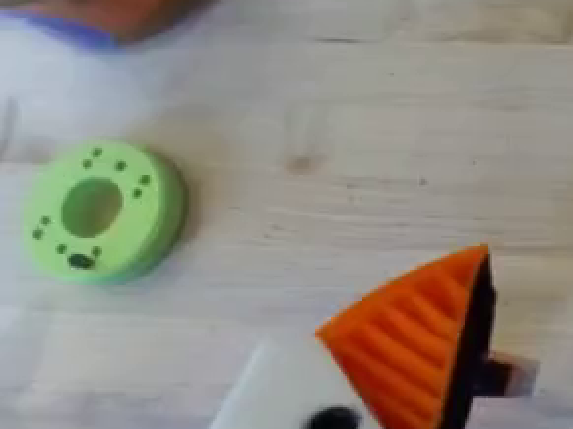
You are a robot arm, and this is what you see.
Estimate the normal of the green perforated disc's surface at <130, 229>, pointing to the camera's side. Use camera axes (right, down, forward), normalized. [-0.48, -0.28, -0.83]
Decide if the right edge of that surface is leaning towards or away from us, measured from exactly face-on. towards us
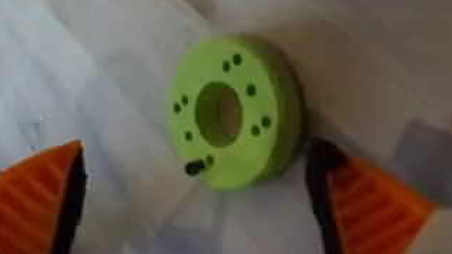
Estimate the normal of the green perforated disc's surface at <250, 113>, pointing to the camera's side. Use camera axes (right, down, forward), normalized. [-0.68, 0.08, -0.73]
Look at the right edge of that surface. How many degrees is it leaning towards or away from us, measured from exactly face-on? towards us by 40 deg
